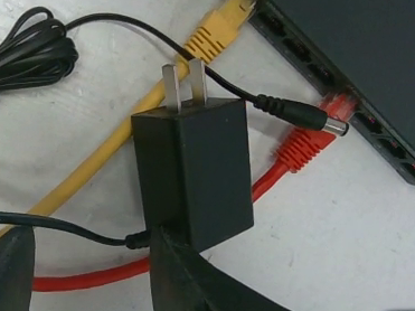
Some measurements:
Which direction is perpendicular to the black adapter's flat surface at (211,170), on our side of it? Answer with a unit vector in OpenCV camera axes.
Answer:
[0.66, 0.09, -0.74]
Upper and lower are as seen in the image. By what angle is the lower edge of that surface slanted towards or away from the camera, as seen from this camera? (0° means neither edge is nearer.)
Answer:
9° away
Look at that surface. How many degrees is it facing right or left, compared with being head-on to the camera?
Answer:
42° right
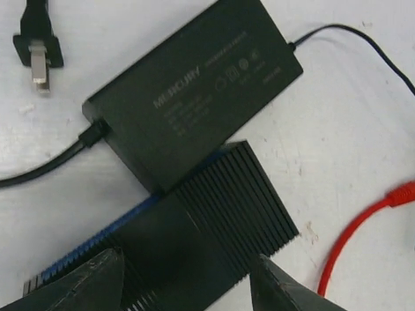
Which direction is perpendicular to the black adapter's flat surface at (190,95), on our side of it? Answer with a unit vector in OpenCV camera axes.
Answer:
[0.37, -0.06, -0.93]
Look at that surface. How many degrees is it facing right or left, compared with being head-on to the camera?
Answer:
20° right
